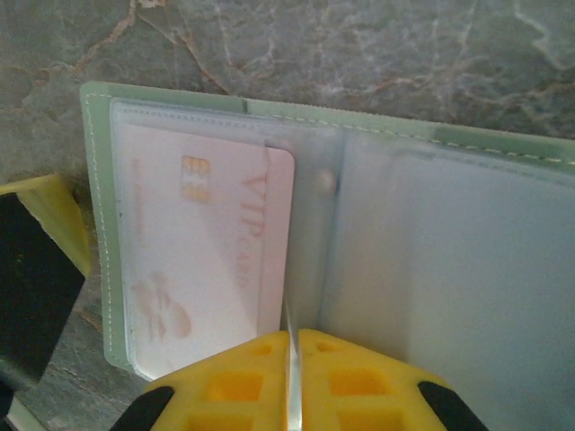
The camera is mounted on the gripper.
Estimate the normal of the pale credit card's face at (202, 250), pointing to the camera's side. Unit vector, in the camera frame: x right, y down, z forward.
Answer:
[-0.49, 0.22, -0.85]
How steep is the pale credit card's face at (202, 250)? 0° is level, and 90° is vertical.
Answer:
2°.
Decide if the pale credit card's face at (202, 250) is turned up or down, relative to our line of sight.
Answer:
Down.
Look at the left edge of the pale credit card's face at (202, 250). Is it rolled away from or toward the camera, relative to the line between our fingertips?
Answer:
Away.
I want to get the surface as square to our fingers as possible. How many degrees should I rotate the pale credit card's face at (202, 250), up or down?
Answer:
Turn it 12° down.
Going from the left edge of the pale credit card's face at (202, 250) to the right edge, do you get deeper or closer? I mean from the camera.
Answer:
Closer.
